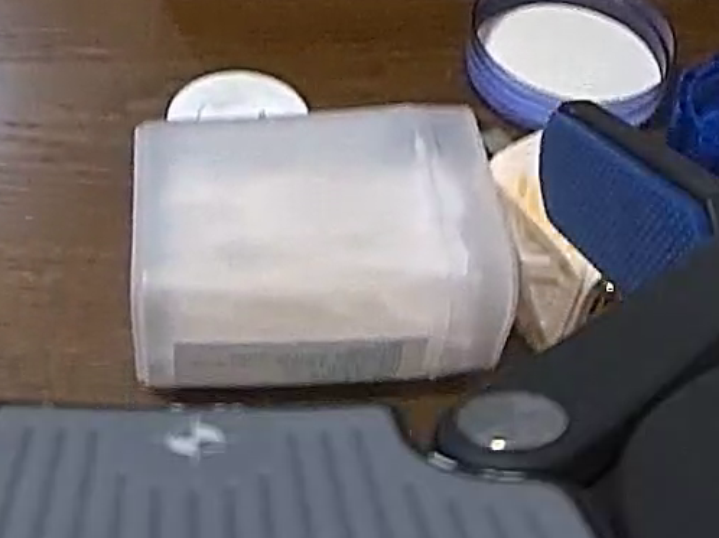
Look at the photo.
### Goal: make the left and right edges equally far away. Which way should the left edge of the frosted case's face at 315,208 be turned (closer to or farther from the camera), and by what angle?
Turn it 7° farther from the camera

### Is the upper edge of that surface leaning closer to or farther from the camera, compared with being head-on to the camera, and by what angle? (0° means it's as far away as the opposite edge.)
35° farther from the camera

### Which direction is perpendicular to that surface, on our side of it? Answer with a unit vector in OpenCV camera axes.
[0.13, -0.52, -0.84]

